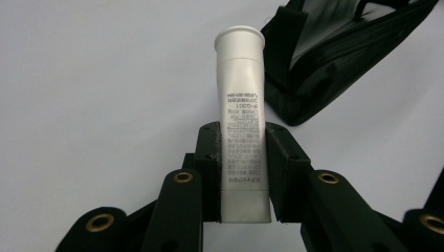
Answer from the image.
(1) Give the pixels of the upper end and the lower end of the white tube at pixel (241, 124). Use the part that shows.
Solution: (236, 26) and (246, 222)
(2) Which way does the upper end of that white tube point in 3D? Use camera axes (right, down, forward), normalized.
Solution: x=-0.02, y=-0.96, z=0.29
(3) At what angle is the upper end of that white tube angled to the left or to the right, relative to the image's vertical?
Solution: 3° to the left
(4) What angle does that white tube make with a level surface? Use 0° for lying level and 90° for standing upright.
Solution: 16°
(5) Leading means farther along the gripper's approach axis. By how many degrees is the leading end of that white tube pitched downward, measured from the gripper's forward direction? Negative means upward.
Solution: -56
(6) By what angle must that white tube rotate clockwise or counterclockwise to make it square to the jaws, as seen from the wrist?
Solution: turn it 2° clockwise
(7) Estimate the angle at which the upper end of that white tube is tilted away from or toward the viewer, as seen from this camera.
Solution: 20° away from the viewer
